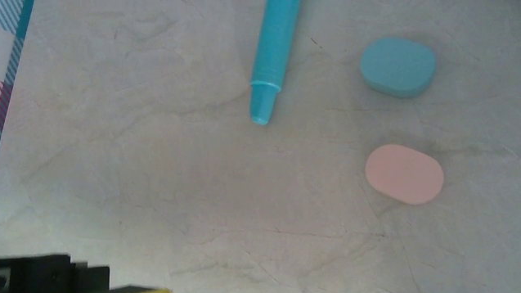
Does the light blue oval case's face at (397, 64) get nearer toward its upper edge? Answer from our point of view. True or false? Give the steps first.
Normal (right, down, forward): [-0.41, -0.21, -0.89]
Result: false
